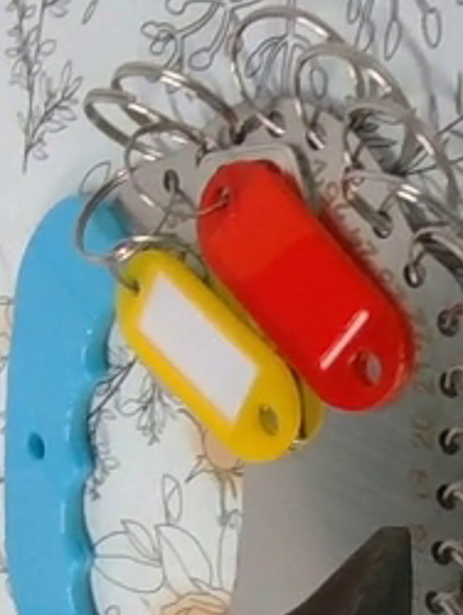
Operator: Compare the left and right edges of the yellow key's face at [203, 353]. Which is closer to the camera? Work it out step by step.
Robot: Normal (right, down, forward): (-0.71, 0.10, -0.70)
Result: The right edge
